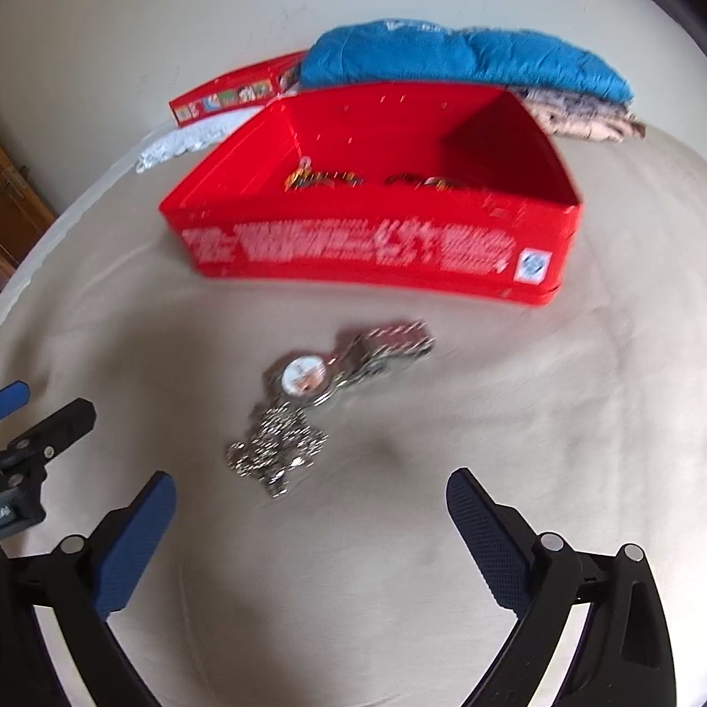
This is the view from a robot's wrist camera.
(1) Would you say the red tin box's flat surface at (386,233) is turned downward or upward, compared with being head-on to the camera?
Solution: Down
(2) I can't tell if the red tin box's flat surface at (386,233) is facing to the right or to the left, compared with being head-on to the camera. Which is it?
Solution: Left
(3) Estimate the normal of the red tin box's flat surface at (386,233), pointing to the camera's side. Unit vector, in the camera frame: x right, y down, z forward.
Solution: x=-0.25, y=0.83, z=-0.51
